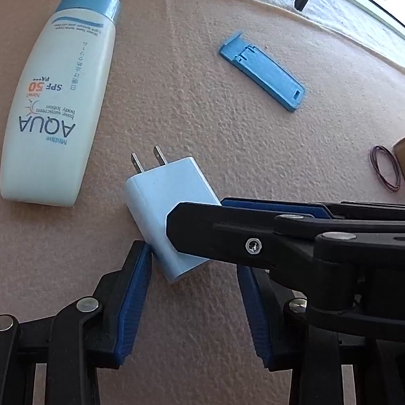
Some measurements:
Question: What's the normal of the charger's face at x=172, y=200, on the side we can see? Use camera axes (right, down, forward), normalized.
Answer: x=0.34, y=-0.27, z=-0.90

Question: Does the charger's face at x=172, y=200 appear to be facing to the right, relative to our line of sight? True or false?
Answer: true

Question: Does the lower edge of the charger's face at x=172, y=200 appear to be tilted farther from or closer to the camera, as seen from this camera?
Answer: closer to the camera

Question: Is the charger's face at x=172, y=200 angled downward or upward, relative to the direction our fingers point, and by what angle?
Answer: upward by 38°

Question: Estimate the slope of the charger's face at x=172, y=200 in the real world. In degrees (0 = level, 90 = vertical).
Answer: 4°

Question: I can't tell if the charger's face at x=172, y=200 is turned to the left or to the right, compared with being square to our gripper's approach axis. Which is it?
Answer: to the right

